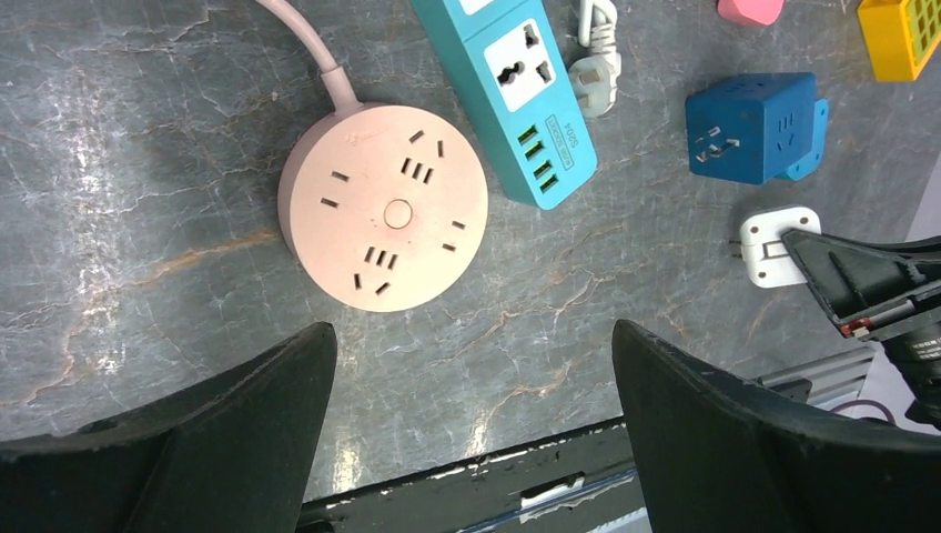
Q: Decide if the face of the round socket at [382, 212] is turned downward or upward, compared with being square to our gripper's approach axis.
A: upward
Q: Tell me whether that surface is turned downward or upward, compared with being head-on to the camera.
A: downward
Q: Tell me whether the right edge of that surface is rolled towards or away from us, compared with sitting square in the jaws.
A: away from us
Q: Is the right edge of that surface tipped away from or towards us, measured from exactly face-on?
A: away from us
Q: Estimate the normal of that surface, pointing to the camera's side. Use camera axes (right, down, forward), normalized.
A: (0.49, 0.30, -0.82)
